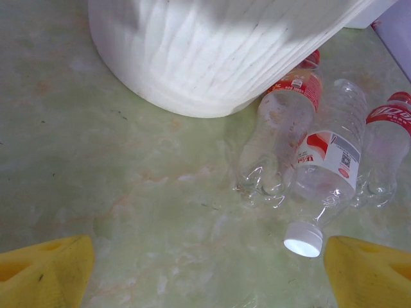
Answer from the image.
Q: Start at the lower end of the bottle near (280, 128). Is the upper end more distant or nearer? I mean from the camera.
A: more distant
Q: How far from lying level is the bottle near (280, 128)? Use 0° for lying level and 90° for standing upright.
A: 6°
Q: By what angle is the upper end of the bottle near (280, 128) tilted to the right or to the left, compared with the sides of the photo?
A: right by 24°
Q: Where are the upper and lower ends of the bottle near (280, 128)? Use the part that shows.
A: (315, 49) and (249, 198)
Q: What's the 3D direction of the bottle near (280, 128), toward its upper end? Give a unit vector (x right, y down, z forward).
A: [0.46, -0.77, 0.44]
